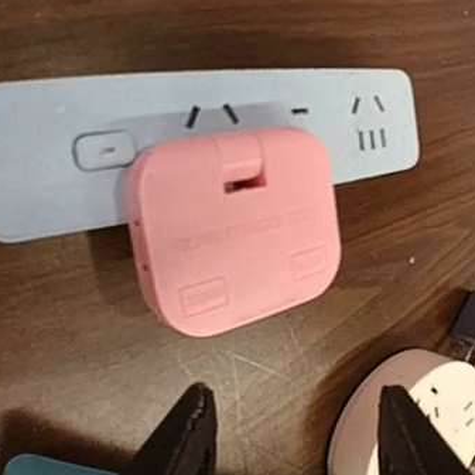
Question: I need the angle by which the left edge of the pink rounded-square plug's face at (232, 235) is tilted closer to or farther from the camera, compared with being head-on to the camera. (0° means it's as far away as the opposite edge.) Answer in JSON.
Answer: {"direction": "closer", "degrees": 29}

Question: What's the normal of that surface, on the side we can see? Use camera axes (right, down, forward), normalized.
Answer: x=0.49, y=0.10, z=-0.87

